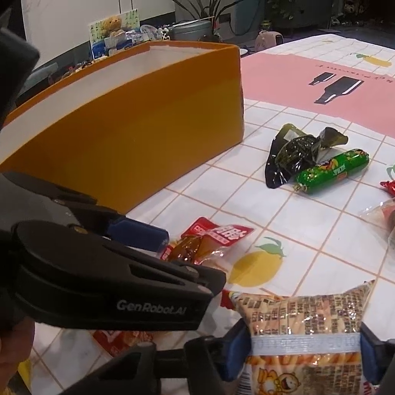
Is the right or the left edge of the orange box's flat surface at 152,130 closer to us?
The left edge.
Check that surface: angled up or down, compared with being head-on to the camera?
Down.
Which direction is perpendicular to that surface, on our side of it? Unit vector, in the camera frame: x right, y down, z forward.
x=0.59, y=0.42, z=-0.69
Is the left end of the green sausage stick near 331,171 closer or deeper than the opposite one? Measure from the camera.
Closer.
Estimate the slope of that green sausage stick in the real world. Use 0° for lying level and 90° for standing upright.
3 degrees.
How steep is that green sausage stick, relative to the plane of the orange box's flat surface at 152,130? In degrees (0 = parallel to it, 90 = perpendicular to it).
14 degrees.
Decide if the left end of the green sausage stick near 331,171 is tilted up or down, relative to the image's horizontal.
Down.
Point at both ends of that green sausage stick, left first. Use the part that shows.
293,188 and 368,154
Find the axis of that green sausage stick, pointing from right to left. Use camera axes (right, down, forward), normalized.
x=-0.89, y=0.43, z=-0.13
